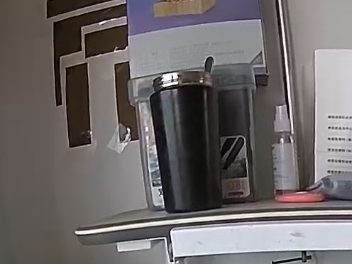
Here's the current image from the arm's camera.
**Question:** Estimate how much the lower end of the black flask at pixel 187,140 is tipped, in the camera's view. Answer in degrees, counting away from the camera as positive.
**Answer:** -3

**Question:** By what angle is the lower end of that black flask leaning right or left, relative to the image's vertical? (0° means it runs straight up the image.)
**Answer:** 4 degrees right

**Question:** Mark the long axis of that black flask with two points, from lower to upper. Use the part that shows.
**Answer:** 192,211 and 182,70

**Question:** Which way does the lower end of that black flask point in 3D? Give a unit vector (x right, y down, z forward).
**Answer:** [0.08, 0.99, -0.07]

